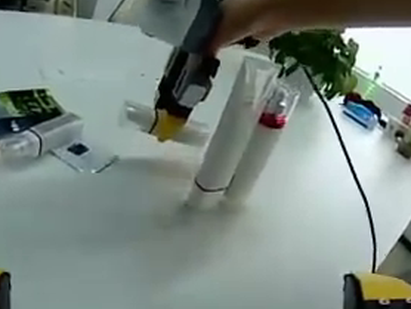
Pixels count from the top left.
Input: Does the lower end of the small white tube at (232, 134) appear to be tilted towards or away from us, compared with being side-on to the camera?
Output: away
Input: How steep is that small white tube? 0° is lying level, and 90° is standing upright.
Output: 88°
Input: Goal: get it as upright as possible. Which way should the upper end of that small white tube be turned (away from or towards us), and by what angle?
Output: turn it 2° towards us
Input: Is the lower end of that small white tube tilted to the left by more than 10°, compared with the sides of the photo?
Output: yes
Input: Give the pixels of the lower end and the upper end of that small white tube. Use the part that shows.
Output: (198, 209) and (265, 58)
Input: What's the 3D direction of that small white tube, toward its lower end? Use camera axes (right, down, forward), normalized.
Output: [-0.35, 0.83, 0.44]
